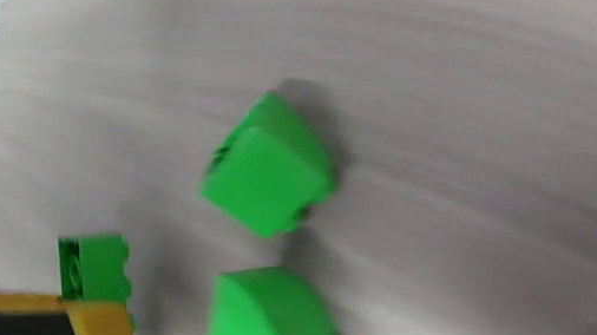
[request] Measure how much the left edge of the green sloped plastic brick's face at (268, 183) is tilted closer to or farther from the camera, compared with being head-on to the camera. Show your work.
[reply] Normal (right, down, forward): (-0.02, 0.50, -0.87)
Result: 5 deg farther.
